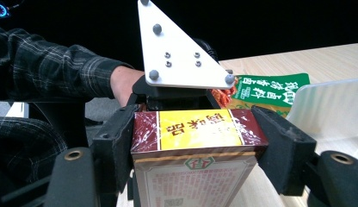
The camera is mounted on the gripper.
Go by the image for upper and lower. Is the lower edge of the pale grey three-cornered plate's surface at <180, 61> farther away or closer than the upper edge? Closer.
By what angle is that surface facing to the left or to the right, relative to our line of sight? Right by 7°.
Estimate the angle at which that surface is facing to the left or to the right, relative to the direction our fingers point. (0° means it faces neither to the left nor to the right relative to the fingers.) Right by 5°.
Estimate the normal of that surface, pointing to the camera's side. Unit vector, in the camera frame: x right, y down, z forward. (0.10, -0.34, -0.94)
